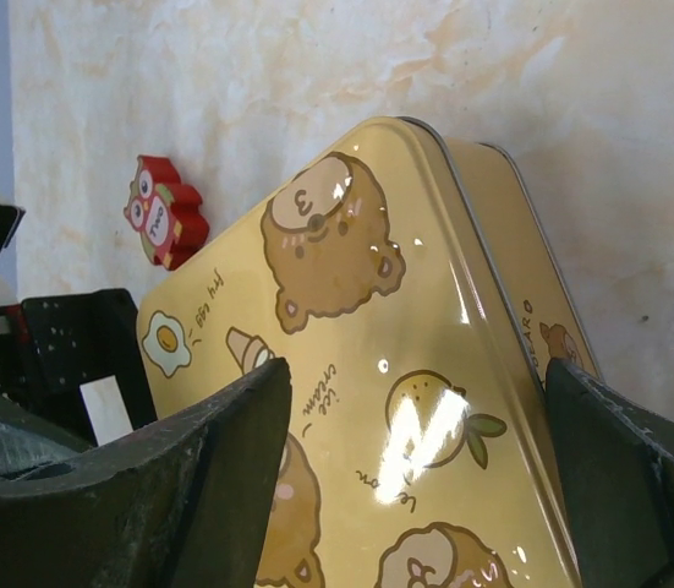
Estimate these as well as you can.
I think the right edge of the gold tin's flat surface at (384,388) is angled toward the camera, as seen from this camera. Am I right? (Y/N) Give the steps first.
Normal (right, down, forward): x=-0.71, y=0.08, z=-0.70
Result: Y
